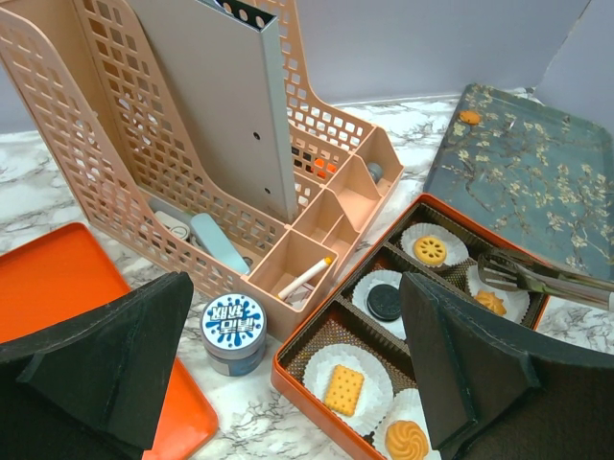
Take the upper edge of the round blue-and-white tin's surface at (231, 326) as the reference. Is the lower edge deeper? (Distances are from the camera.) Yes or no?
no
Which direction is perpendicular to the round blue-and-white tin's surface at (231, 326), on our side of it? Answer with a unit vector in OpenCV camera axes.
x=0.06, y=-0.62, z=-0.78
